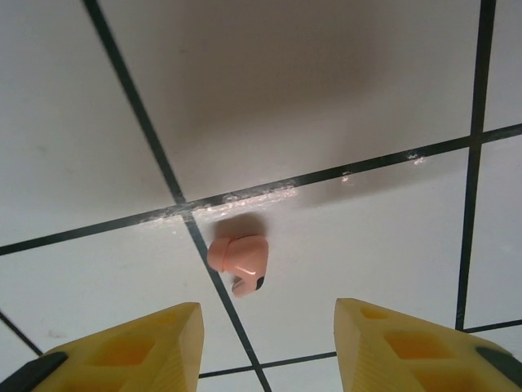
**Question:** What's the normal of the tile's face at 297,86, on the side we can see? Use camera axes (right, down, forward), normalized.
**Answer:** x=0.01, y=0.50, z=-0.86

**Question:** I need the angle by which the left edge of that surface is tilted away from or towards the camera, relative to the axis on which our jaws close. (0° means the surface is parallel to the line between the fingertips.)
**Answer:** 1° towards.

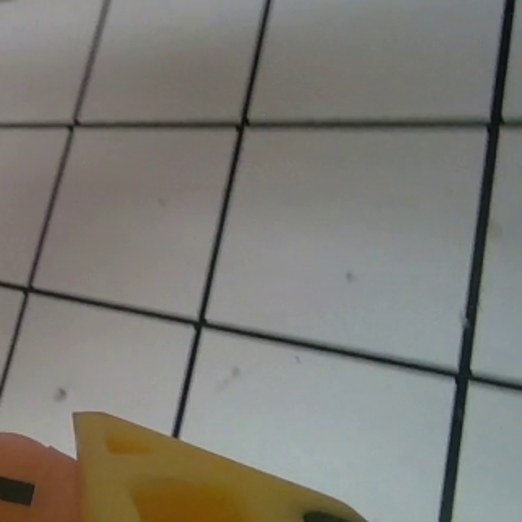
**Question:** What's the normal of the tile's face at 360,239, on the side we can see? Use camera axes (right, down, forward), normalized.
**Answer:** x=-0.26, y=-0.27, z=-0.93

